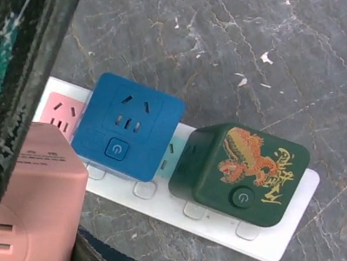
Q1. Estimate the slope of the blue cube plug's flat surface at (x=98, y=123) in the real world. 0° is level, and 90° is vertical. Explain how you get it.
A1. Normal (right, down, forward): [0.29, -0.09, -0.95]
Up: [0.28, -0.07, -0.96]
Result: 1 degree

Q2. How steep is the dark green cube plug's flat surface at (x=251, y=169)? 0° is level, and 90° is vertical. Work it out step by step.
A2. Normal (right, down, forward): [0.29, -0.07, -0.96]
Up: [0.28, -0.07, -0.96]
Result: 0 degrees

